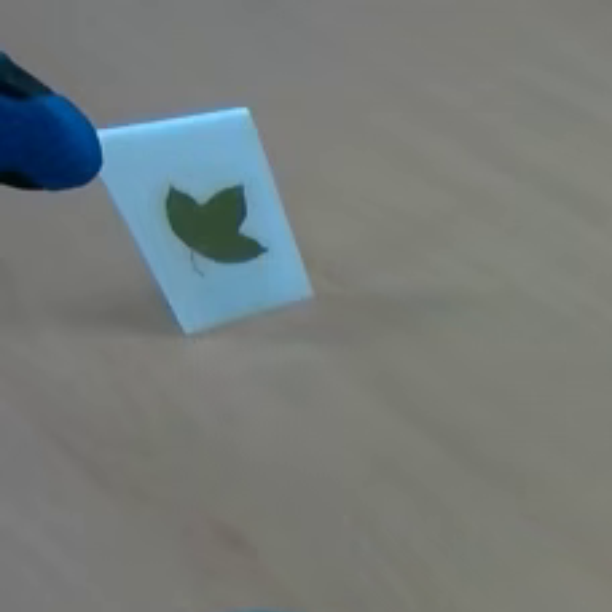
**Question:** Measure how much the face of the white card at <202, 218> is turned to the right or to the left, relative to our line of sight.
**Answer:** Right by 14 degrees

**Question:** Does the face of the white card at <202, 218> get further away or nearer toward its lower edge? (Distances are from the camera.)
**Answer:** Further away

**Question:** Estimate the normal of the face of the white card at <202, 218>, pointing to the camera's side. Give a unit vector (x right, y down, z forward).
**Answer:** [0.26, 0.62, -0.74]

